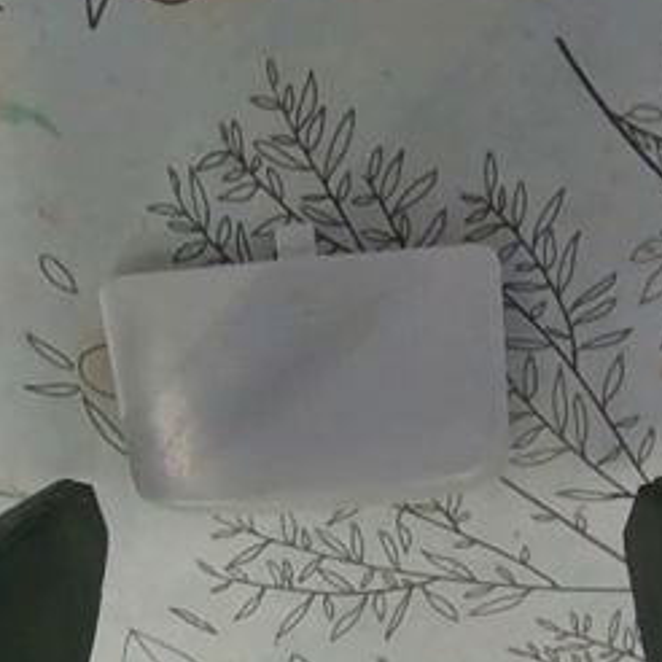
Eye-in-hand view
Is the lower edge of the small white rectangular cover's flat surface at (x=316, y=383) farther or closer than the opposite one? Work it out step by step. Normal (right, down, forward): x=0.02, y=0.43, z=-0.90
Result: Farther.
